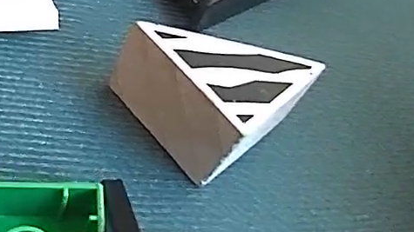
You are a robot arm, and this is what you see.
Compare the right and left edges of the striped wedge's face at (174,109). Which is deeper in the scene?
Left

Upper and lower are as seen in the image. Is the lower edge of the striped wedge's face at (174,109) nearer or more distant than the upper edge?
More distant

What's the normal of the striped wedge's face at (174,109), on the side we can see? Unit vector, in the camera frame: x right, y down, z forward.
[-0.62, 0.44, -0.64]

